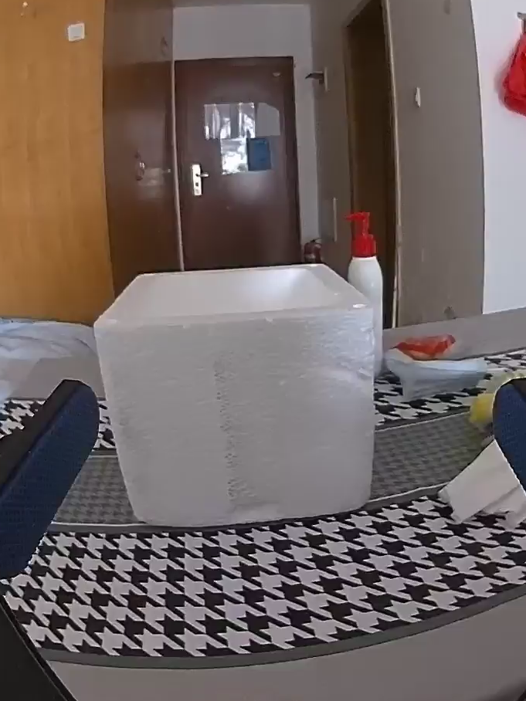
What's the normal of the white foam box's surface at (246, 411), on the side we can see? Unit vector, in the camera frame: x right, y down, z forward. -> x=0.09, y=0.34, z=-0.93
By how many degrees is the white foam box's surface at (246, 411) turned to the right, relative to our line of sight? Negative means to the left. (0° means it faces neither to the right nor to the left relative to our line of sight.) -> 4
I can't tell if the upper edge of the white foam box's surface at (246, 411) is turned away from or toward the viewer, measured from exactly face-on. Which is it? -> Toward.
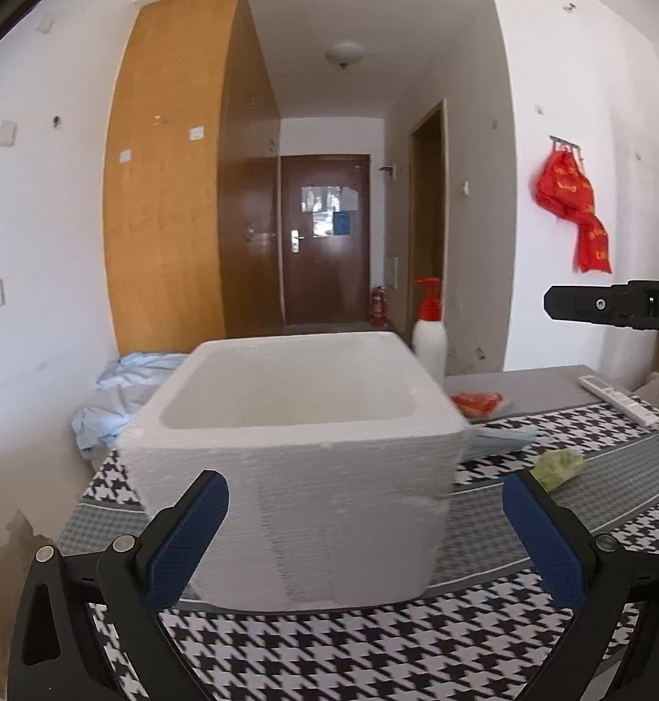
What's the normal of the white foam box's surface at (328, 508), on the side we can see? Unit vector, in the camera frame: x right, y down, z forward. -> x=0.05, y=0.32, z=-0.95
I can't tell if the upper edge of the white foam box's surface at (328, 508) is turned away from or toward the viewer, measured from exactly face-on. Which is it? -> Toward.
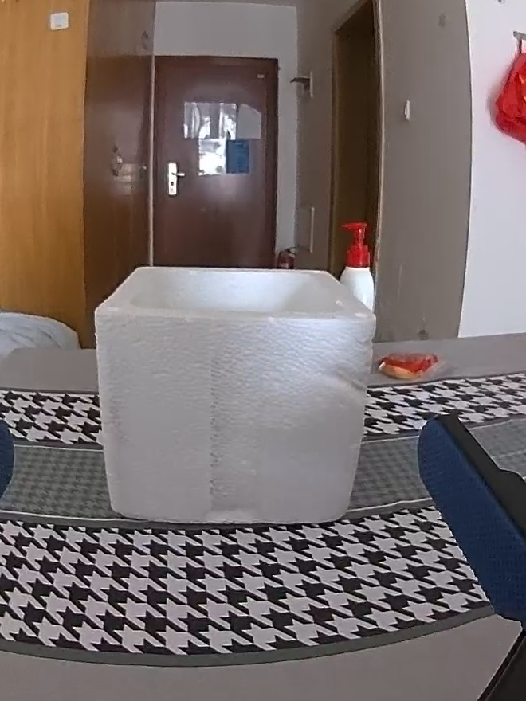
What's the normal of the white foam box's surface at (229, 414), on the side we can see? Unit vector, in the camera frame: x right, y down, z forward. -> x=0.13, y=0.33, z=-0.93
